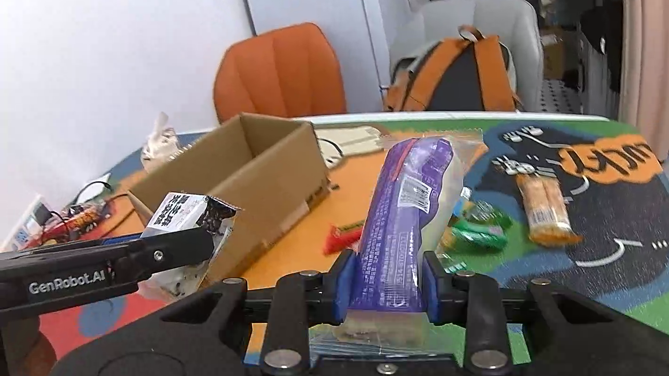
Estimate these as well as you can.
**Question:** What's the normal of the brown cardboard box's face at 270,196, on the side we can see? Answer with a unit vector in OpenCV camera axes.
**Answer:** (0.72, 0.11, -0.68)

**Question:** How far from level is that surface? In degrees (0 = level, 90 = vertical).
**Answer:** 85°

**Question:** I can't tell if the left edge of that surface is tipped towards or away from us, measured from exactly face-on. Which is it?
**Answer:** Towards

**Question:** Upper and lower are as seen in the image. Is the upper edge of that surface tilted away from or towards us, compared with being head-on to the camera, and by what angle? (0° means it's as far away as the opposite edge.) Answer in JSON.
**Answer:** {"direction": "towards", "degrees": 9}

